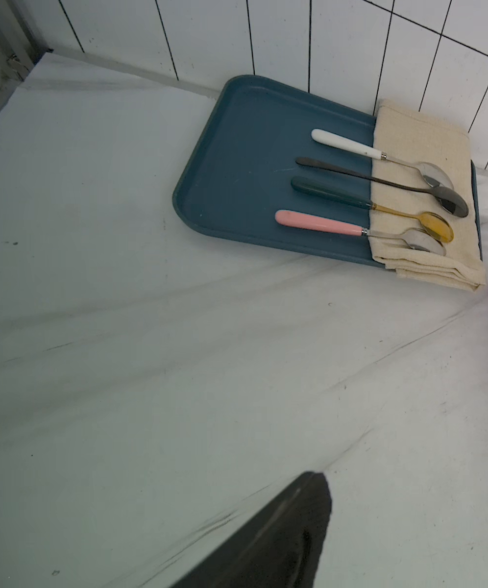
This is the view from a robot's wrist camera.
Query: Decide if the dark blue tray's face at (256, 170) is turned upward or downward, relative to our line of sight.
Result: up
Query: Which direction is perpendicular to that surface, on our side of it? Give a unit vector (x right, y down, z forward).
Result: x=-0.13, y=-0.46, z=-0.88
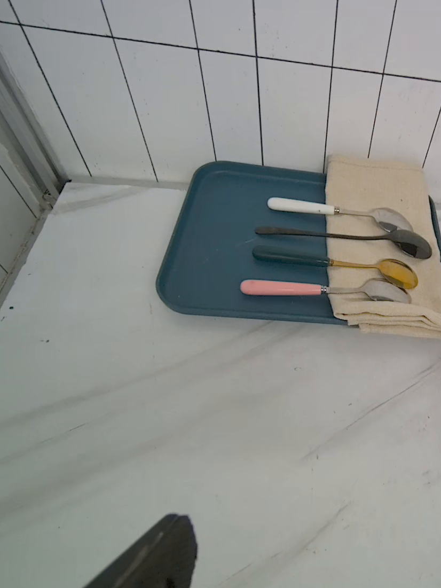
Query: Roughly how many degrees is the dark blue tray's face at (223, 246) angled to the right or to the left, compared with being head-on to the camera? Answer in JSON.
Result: {"direction": "left", "degrees": 10}
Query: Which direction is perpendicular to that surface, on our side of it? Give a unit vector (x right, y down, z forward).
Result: x=-0.14, y=-0.61, z=-0.78
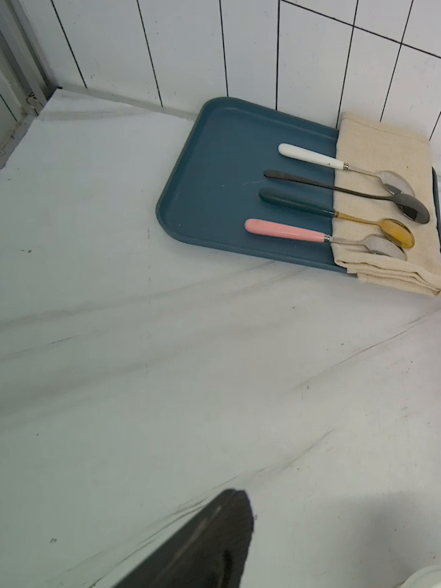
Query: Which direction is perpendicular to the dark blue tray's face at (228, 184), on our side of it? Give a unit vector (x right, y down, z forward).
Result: x=-0.11, y=-0.51, z=-0.85
